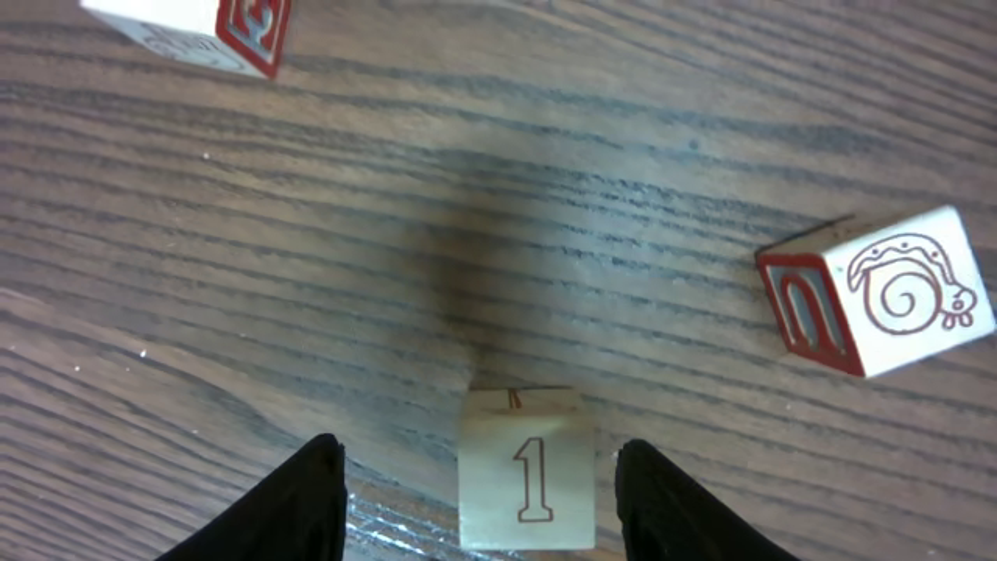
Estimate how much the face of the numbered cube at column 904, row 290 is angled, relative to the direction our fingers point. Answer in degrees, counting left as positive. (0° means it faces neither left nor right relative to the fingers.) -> 0
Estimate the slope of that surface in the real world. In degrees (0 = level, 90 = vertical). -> 1°
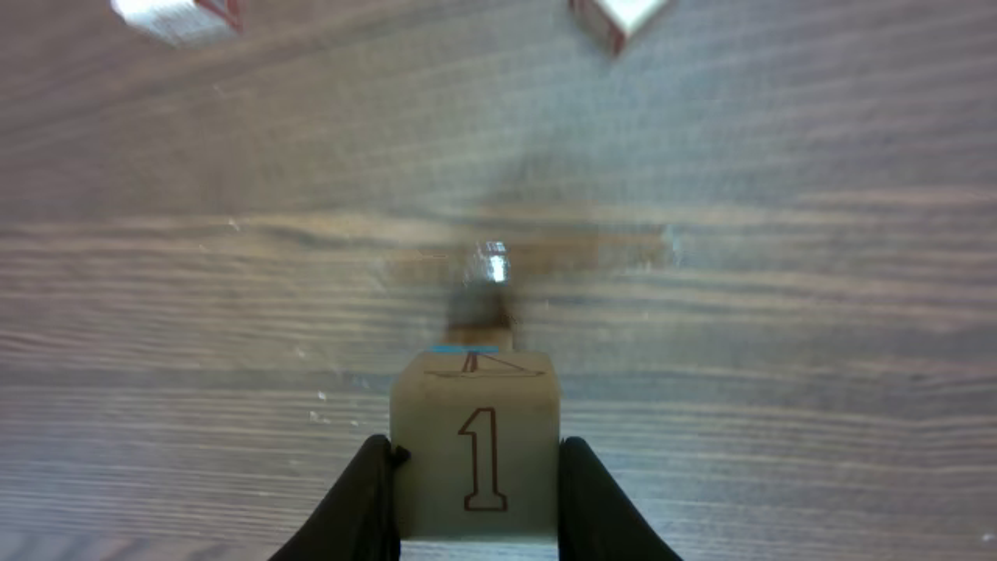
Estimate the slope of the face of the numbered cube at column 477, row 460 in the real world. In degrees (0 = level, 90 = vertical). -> 15°
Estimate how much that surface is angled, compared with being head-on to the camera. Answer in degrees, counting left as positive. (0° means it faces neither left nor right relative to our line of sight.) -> 3
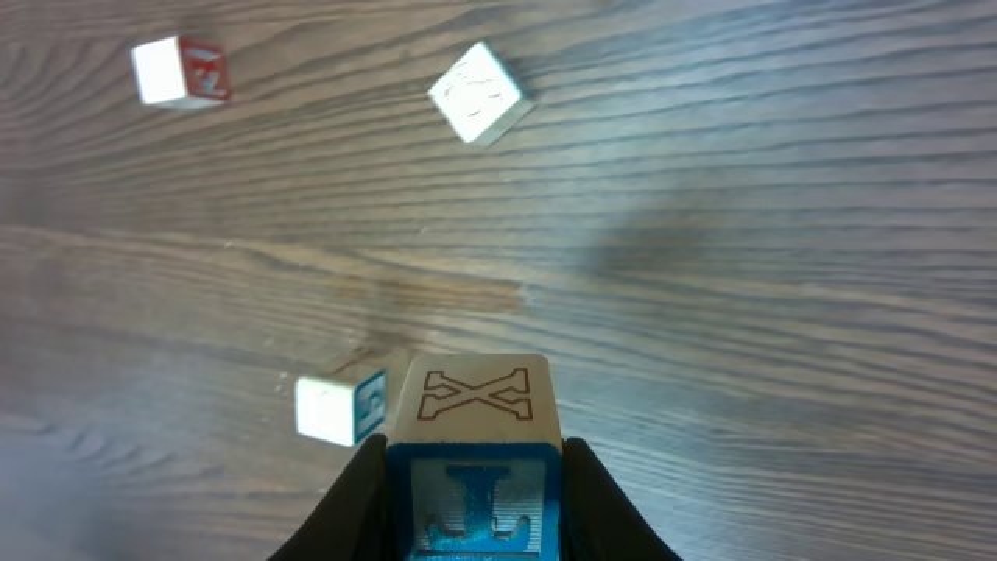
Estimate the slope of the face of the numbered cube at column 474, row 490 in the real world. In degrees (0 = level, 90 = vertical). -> 18°
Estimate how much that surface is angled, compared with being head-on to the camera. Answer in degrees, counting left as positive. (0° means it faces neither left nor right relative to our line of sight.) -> 4
